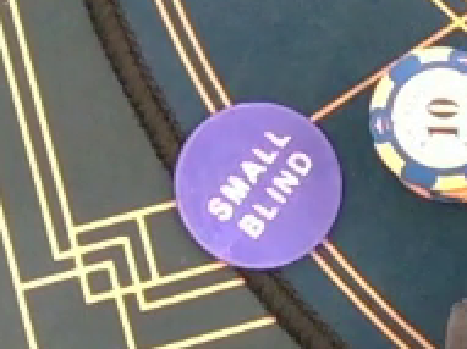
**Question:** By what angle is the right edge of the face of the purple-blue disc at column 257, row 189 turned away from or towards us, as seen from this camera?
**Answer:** away by 5 deg

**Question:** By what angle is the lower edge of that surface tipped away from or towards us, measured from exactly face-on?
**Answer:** towards by 5 deg

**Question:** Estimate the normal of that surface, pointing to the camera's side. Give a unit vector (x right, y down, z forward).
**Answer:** x=0.07, y=-0.10, z=-0.99

